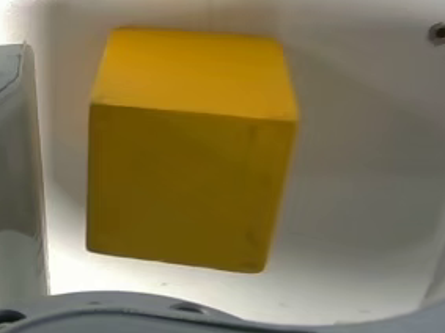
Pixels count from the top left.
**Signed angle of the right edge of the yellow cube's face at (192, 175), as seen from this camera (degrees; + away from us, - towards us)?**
0

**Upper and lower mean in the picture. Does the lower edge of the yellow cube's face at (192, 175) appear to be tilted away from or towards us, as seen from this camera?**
Away

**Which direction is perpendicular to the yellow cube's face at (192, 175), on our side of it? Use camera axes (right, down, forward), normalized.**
[0.04, 0.55, -0.84]

